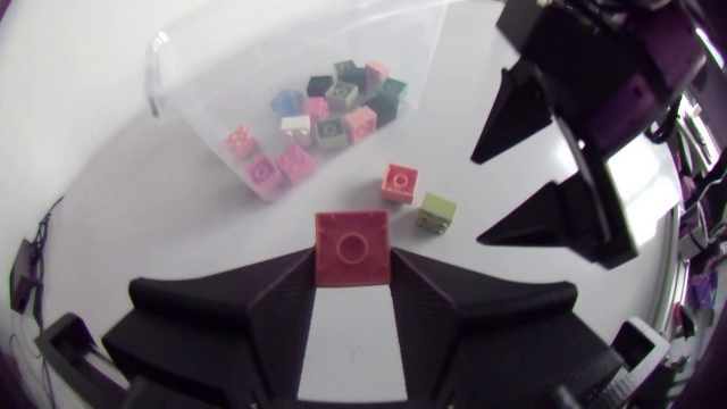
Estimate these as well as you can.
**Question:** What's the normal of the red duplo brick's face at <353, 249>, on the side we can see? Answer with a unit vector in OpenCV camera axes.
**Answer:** [0.07, -0.17, -0.98]

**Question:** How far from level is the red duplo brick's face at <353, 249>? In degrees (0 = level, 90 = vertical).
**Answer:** 18 degrees.

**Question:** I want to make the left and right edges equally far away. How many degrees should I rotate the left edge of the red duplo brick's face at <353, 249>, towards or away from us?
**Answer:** Turn it 2 degrees away from us.

